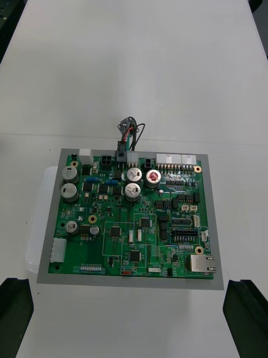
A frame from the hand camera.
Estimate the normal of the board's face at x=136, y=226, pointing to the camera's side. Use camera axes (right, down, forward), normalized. (0.02, -0.39, -0.92)
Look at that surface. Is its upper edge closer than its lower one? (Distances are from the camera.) No
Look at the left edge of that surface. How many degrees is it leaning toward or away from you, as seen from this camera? Toward by 2 deg
